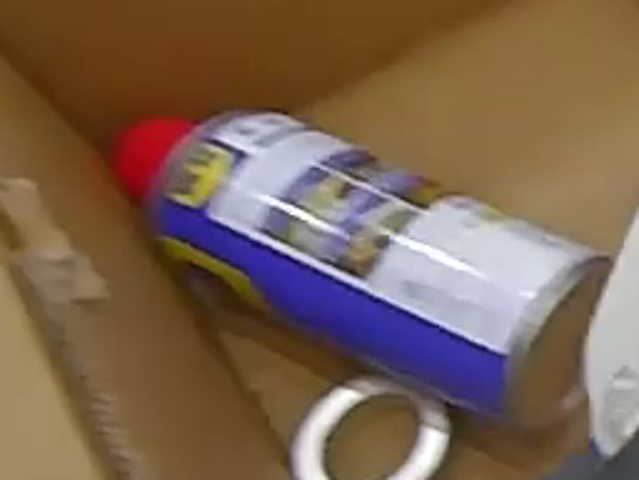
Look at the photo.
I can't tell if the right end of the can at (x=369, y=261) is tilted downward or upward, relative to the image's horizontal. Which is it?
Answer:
downward
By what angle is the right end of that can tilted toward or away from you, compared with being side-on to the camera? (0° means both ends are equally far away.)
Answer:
36 degrees toward me
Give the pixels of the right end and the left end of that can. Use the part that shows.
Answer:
(x=591, y=370) and (x=122, y=136)
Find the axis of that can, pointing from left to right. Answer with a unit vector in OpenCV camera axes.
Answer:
x=0.69, y=0.42, z=-0.59
